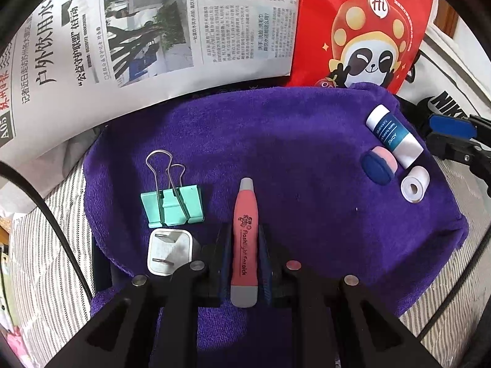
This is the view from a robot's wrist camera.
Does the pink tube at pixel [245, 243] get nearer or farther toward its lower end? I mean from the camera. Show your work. Ends: lower [244, 307]; upper [246, 177]
Axis, upper to lower (right, down, forward): [-0.01, 0.88, -0.48]
Result: nearer
